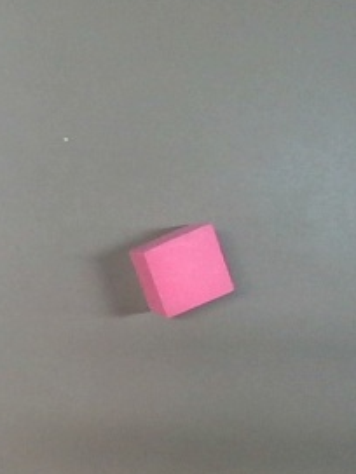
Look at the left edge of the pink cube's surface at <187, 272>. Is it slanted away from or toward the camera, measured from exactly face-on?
Toward the camera
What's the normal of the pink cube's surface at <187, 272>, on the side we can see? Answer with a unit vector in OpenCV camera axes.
x=0.21, y=-0.01, z=-0.98
